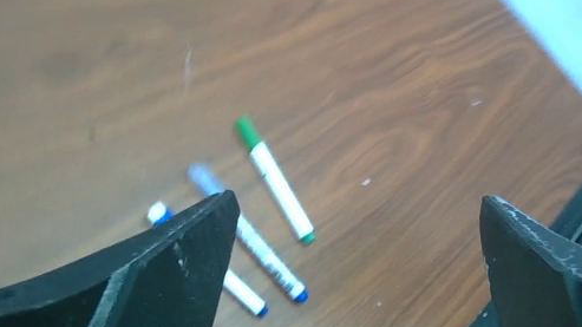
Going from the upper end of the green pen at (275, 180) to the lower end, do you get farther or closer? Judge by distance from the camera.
Closer.
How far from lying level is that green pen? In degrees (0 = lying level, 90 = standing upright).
1 degree.
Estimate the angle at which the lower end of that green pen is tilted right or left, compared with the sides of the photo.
30 degrees right.
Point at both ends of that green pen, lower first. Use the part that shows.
(311, 242) and (239, 118)
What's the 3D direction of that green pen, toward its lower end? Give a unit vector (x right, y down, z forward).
[0.49, 0.83, -0.25]
